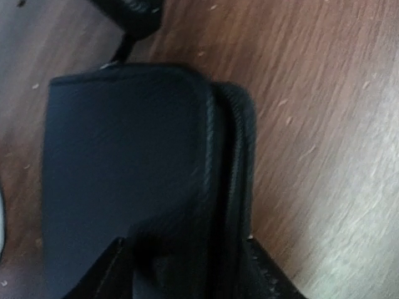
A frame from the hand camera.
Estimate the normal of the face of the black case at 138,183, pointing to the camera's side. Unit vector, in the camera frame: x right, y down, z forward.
(-0.47, 0.00, -0.88)

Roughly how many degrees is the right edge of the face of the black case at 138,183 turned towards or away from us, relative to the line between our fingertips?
31° towards us.

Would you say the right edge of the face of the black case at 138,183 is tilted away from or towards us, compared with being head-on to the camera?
Towards us.

